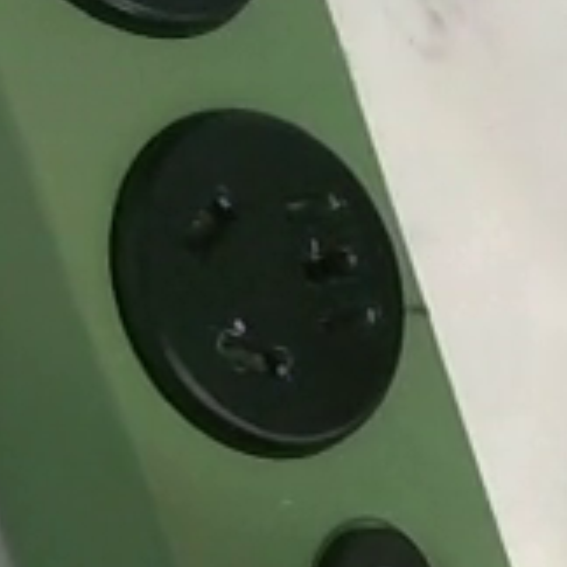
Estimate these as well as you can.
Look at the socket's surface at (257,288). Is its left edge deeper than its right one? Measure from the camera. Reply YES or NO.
NO
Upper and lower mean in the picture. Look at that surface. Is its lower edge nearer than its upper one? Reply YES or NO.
YES
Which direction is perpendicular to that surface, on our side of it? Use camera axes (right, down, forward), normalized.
(0.62, -0.26, -0.74)
